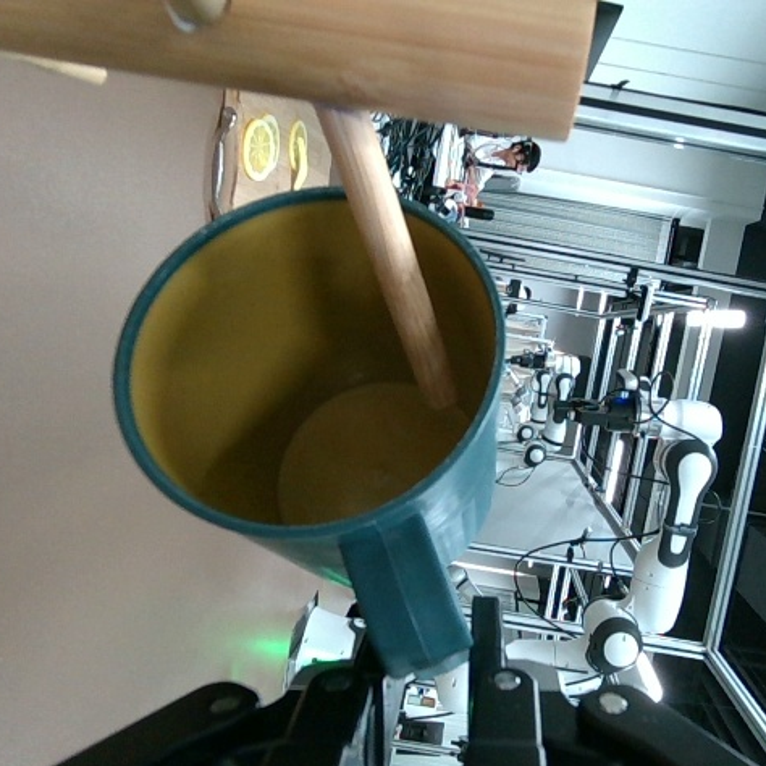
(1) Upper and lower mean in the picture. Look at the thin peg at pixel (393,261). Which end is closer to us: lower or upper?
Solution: the upper end
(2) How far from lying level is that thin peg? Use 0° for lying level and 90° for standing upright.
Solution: 21°
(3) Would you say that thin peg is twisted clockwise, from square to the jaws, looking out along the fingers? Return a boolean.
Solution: false
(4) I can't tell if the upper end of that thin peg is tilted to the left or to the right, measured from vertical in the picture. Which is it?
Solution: to the left
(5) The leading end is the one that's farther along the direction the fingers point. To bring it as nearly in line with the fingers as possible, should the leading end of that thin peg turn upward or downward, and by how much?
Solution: turn it 58° upward
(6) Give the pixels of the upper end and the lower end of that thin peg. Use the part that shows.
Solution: (337,99) and (445,407)
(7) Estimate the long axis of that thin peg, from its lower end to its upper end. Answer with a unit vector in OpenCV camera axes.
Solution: x=-0.32, y=-0.78, z=-0.54
